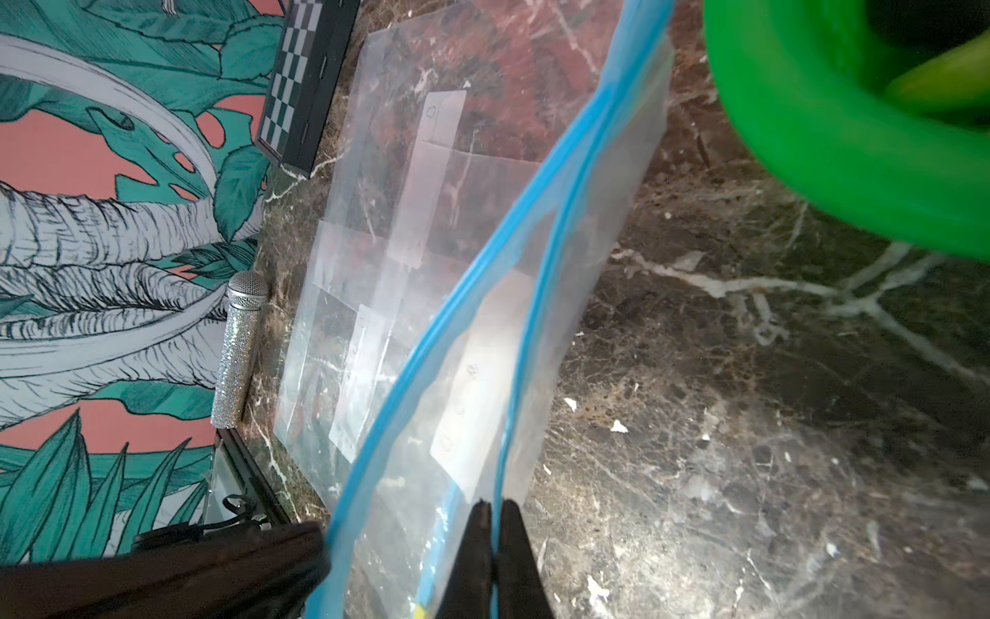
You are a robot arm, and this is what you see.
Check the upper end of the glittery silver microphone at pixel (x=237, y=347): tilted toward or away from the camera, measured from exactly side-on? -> toward the camera
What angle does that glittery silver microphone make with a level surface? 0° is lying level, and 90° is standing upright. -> 3 deg
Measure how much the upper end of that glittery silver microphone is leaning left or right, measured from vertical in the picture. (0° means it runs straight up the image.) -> 9 deg right
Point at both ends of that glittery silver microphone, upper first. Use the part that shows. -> (x=250, y=270) and (x=224, y=427)
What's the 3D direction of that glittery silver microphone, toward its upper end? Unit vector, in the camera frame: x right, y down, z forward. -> x=0.33, y=-0.92, z=-0.20
